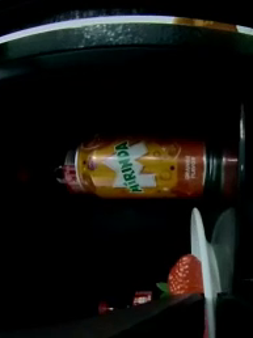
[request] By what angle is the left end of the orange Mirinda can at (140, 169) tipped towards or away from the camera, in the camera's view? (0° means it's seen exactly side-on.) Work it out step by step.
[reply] Ends: left (63, 167); right (212, 173)
Axis, right to left (right, down, forward): x=-0.97, y=-0.03, z=0.23
Result: away from the camera by 11 deg
